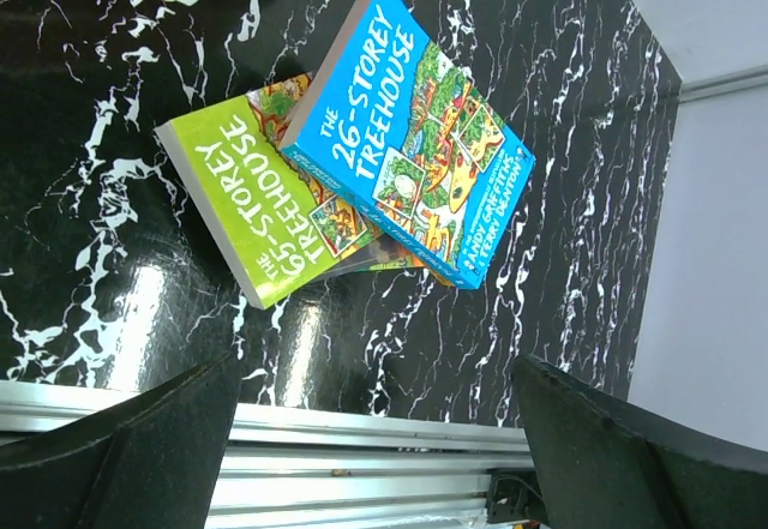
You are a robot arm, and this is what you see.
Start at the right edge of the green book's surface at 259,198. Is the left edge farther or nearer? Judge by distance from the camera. Nearer.
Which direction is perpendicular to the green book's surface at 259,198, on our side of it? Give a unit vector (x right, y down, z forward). x=0.64, y=0.05, z=-0.77
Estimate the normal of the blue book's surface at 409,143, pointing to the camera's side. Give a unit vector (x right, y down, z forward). x=0.62, y=0.07, z=-0.78
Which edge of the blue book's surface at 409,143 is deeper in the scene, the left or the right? Right.
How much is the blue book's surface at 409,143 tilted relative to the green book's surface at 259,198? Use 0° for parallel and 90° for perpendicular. 2 degrees.
